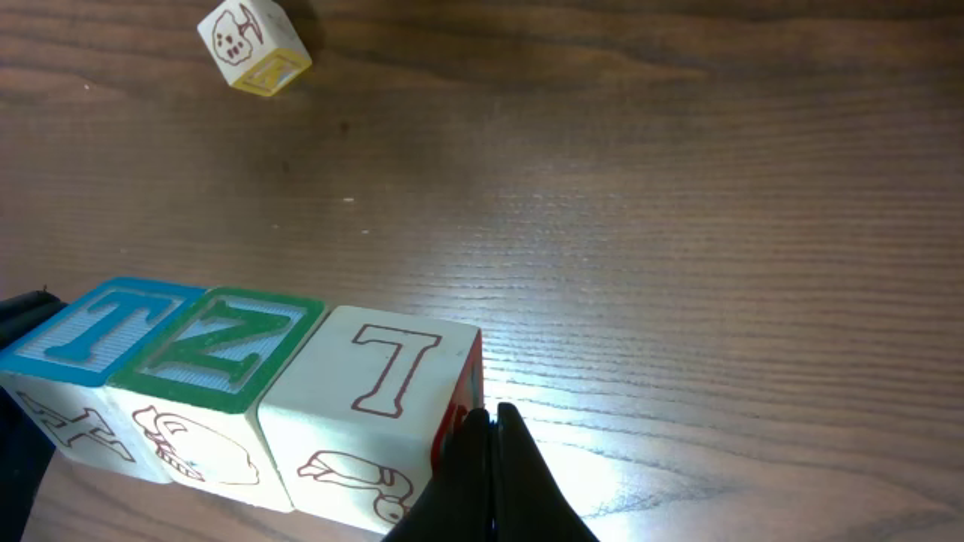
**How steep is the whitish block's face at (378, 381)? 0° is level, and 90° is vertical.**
62°

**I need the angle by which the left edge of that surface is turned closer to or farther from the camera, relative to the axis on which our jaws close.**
0°

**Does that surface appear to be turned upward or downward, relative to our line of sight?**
up

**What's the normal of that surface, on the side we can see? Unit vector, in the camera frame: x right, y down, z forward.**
[0.00, -0.79, -0.61]

